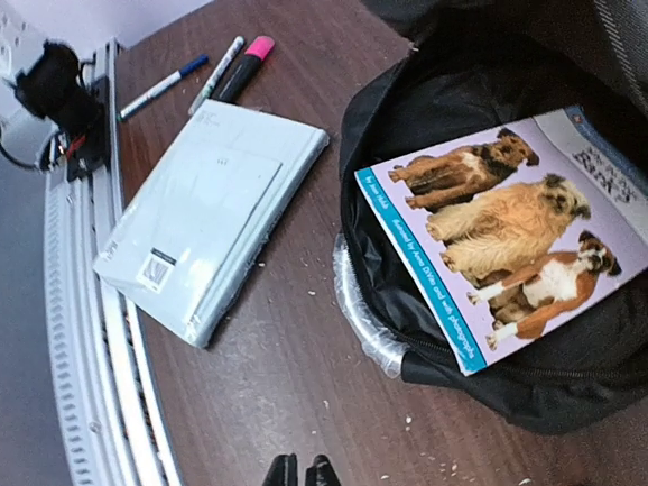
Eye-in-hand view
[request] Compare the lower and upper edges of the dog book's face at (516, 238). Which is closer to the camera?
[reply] Lower
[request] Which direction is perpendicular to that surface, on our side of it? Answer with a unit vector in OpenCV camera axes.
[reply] x=-0.11, y=-0.58, z=-0.81
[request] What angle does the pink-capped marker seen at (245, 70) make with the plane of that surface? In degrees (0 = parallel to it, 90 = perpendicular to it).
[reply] 16°
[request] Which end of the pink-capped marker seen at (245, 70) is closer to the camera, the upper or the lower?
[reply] Lower
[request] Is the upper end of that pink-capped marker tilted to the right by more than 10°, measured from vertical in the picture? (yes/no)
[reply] Yes
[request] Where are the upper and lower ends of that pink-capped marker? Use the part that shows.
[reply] (269, 37) and (222, 103)
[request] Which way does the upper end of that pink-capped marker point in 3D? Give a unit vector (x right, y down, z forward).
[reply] x=0.42, y=-0.88, z=0.23
